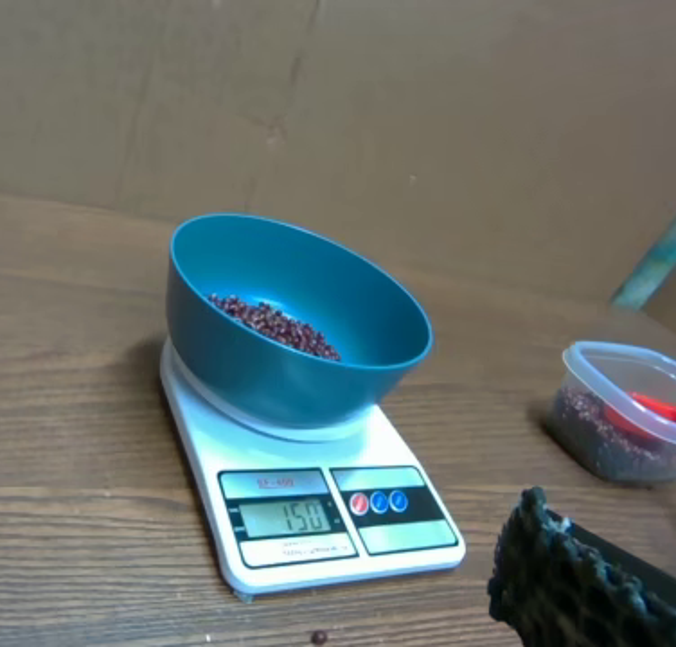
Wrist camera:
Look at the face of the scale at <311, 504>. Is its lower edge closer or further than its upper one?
closer
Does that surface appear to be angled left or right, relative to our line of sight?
right
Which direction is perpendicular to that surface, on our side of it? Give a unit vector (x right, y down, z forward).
x=0.44, y=-0.75, z=-0.50
